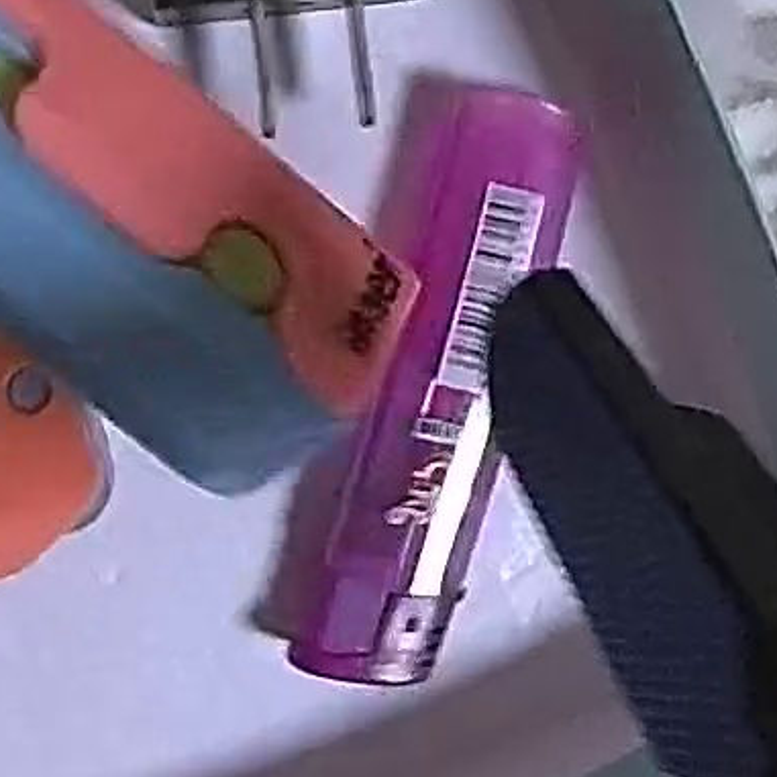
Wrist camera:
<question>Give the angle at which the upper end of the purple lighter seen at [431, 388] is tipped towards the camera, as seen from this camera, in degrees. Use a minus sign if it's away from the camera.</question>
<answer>7</answer>
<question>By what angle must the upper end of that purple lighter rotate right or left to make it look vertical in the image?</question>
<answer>Turn it 15° left.</answer>
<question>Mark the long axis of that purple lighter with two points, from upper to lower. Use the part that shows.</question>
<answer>[502, 85] and [339, 683]</answer>
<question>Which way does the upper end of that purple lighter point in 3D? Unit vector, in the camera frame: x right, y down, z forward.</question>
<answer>(0.24, -0.96, -0.12)</answer>
